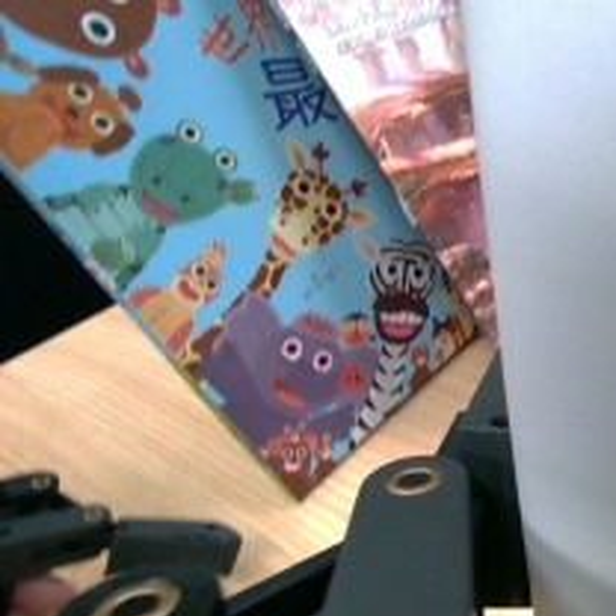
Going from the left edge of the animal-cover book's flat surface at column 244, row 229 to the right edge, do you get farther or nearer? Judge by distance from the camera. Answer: Farther.
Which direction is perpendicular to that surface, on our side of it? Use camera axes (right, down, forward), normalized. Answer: x=0.48, y=0.07, z=-0.88
